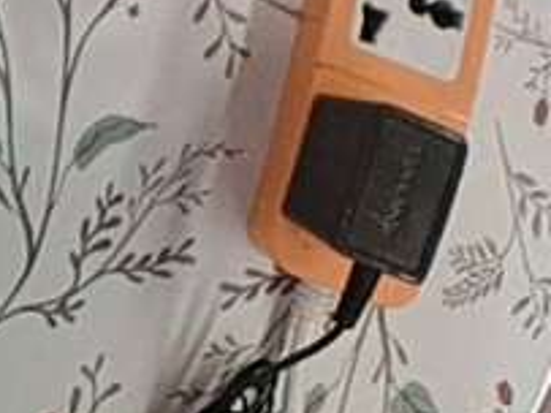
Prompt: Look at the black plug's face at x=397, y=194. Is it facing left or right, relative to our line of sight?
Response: right

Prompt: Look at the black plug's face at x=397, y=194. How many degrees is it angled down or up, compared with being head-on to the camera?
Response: 6° down

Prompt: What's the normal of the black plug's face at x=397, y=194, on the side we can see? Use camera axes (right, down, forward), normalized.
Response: x=0.21, y=0.12, z=-0.97

